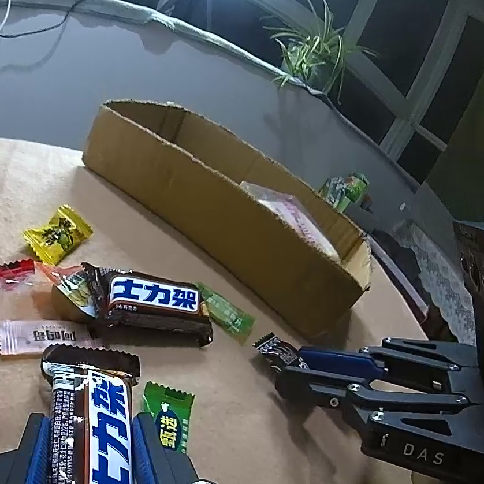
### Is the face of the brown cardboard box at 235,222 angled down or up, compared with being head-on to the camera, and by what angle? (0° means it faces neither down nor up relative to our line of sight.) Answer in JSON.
{"direction": "down", "degrees": 22}

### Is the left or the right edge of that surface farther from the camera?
left

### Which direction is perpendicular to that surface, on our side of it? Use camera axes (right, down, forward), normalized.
(-0.39, 0.39, -0.84)

